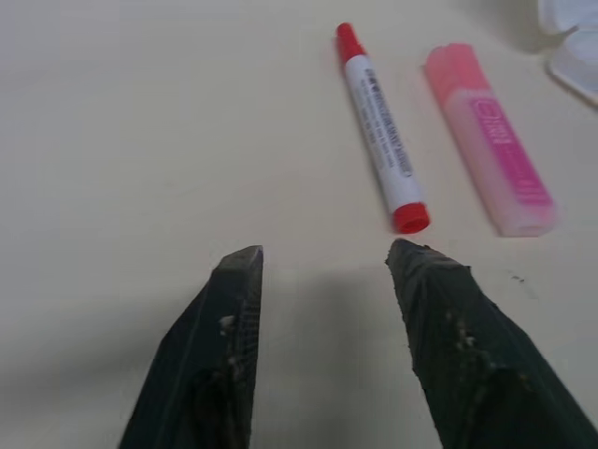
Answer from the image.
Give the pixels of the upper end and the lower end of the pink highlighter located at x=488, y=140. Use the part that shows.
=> x=443, y=44 and x=532, y=237
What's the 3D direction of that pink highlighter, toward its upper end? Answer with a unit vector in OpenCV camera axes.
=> (-0.10, -0.87, 0.49)
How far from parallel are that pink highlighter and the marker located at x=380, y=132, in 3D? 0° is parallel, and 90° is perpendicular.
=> 3 deg.
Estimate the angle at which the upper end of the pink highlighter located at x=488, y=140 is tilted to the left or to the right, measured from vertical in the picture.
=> To the left by 25 deg.
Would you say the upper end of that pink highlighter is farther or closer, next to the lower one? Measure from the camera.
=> Farther.
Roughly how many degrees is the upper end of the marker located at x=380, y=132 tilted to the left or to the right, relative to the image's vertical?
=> To the left by 20 deg.
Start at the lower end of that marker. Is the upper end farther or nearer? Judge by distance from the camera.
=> Farther.
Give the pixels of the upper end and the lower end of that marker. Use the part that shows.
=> x=340, y=24 and x=416, y=232
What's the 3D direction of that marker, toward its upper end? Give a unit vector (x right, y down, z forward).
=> (-0.15, -0.85, 0.50)
